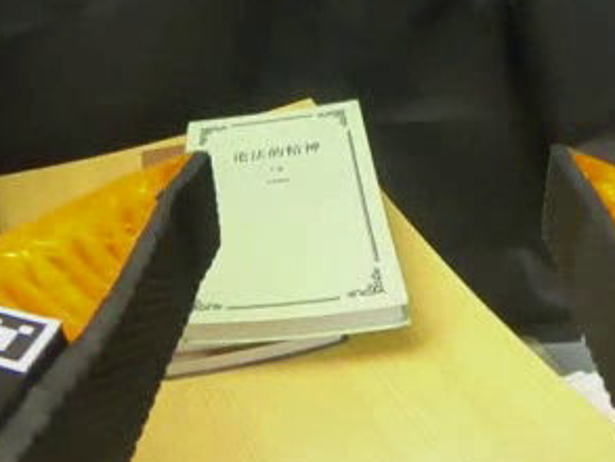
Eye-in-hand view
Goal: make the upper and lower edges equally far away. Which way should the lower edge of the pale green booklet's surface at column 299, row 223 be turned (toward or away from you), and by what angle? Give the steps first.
Normal (right, down, forward): (-0.25, -0.53, -0.81)
Result: Turn it away from me by 34°.
